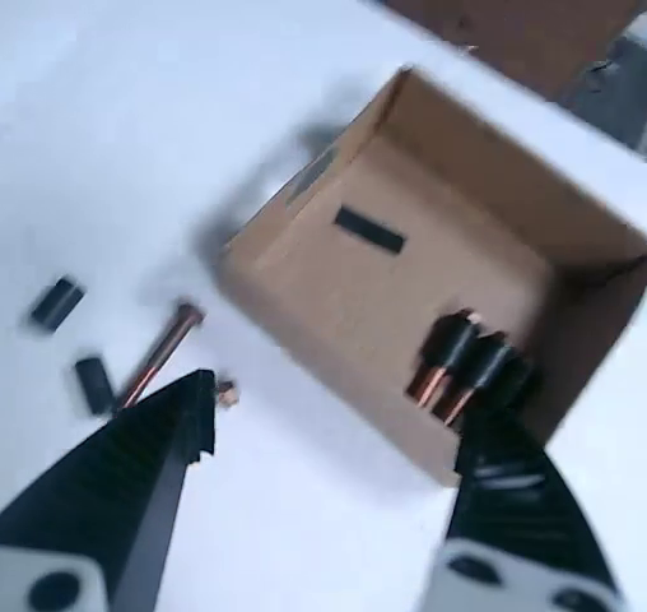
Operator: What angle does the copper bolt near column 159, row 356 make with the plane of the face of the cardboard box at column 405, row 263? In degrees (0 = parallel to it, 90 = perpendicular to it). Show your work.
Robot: Ends: lower column 122, row 407; upper column 195, row 306
Axis, upper to lower (right, down, forward): [-0.51, 0.80, -0.33]
Other normal: [0.25, -0.33, -0.91]
Result: 5°
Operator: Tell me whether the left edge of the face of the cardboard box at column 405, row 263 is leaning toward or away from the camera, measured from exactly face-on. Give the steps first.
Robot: Normal (right, down, forward): [0.25, -0.33, -0.91]
Result: Toward
